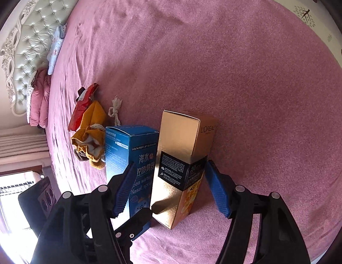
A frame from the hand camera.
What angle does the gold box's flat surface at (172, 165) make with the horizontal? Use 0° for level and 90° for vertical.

3 degrees

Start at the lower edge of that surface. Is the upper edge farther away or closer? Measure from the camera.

Closer

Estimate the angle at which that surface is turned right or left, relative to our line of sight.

Left by 33 degrees

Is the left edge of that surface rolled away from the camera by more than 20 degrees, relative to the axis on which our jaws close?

Yep

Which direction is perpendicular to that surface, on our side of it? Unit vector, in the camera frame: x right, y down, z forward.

x=-0.52, y=0.12, z=-0.85

